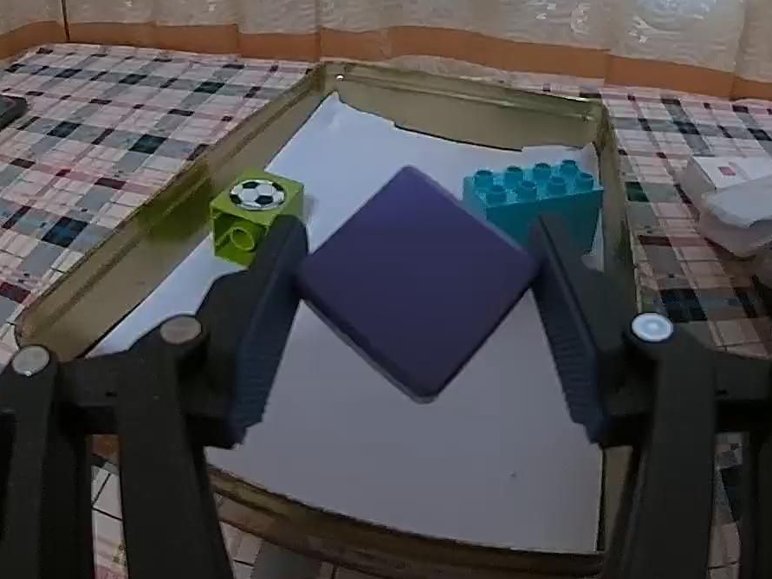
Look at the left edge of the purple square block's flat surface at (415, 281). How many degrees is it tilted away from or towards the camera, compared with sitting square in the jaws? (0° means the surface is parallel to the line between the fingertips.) away by 1°
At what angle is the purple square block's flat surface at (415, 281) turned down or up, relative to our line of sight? up by 19°
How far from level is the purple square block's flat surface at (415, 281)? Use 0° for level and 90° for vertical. 29°
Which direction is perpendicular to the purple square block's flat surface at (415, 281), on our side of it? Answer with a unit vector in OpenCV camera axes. (-0.05, -0.32, -0.95)
